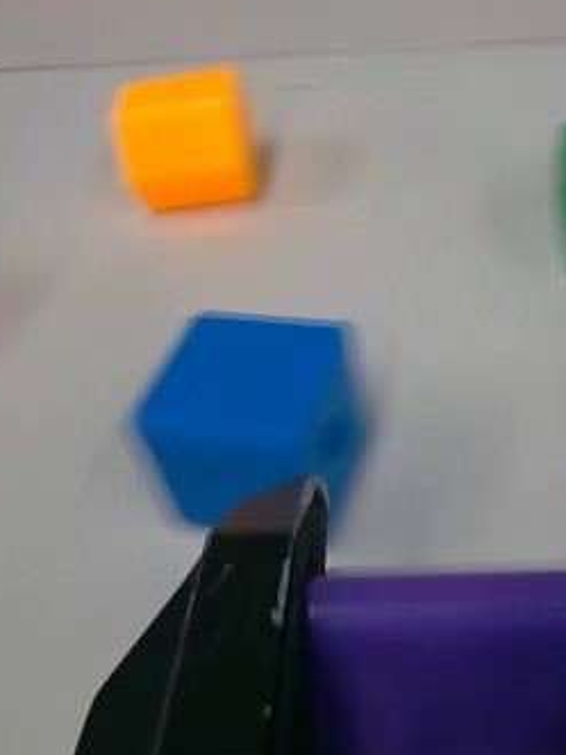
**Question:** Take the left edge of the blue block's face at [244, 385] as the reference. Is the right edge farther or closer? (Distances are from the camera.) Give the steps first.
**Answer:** Normal (right, down, forward): [-0.14, -0.64, -0.75]
Result: closer

